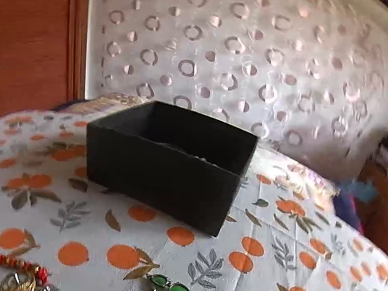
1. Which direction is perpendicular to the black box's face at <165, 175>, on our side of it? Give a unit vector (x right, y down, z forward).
(-0.33, 0.29, -0.90)
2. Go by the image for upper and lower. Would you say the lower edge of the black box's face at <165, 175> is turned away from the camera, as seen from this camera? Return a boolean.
true
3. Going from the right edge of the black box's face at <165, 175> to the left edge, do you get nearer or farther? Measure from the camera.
farther
